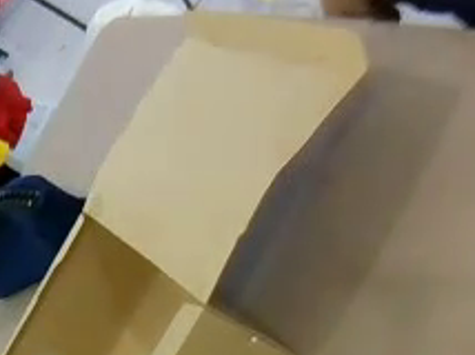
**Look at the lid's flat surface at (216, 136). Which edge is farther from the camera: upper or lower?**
the upper edge

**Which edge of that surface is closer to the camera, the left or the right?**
the right edge

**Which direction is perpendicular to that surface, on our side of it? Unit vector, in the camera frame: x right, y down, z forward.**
(-0.70, -0.50, -0.50)

